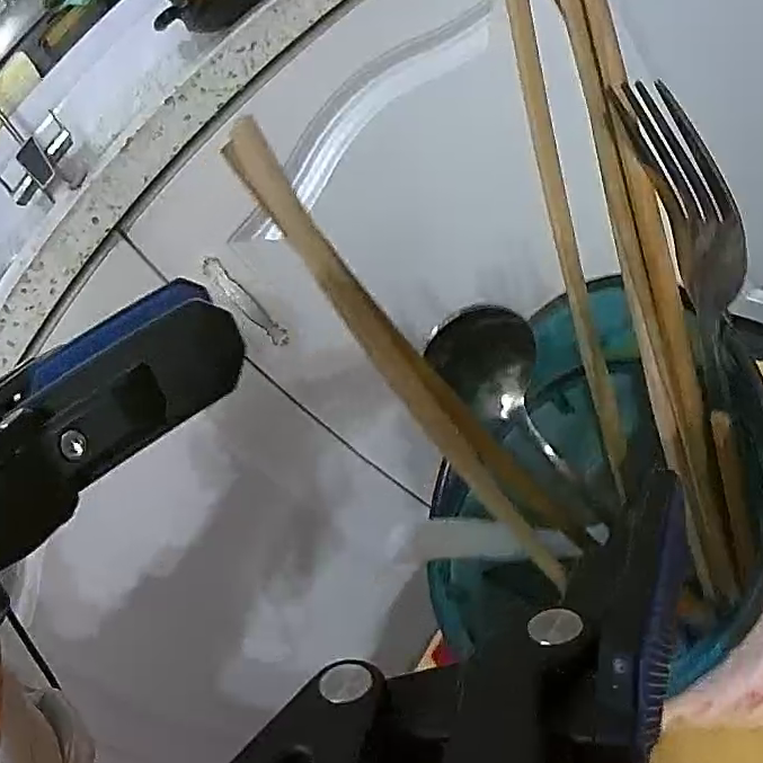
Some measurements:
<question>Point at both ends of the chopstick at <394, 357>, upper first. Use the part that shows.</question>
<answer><235, 122> and <581, 573></answer>
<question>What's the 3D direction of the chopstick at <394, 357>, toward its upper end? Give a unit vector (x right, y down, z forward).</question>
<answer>x=-0.61, y=-0.72, z=-0.33</answer>
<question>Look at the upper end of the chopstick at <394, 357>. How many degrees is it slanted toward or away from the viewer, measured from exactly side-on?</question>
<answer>22° toward</answer>
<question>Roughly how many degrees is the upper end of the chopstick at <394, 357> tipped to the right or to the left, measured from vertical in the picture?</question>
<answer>38° left</answer>
